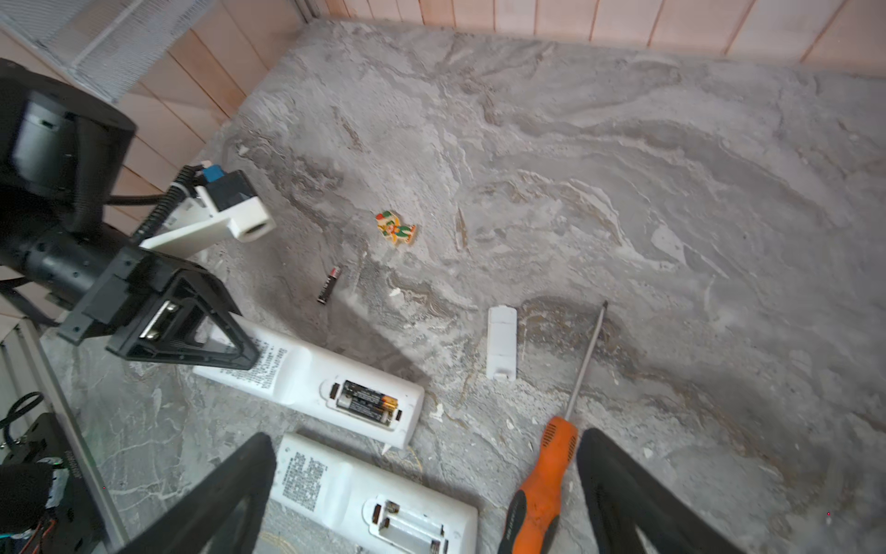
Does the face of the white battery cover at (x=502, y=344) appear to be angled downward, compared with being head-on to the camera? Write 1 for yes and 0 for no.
0
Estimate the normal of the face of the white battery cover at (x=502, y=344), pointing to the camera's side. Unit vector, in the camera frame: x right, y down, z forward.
(-0.26, -0.36, -0.89)
